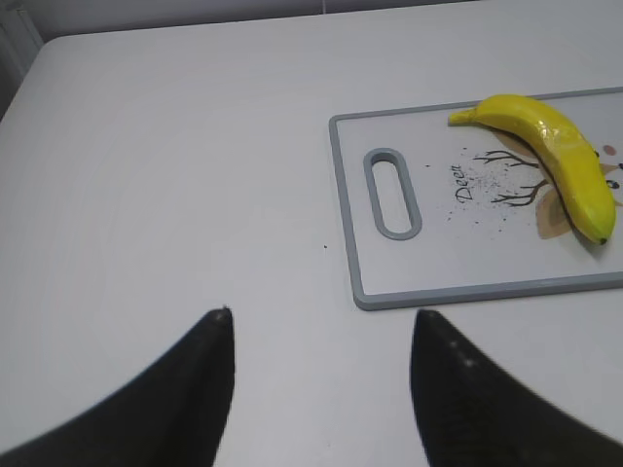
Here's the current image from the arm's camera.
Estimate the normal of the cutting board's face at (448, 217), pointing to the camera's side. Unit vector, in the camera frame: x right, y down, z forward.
[-0.06, -0.59, -0.80]
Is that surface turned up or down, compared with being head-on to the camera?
Up
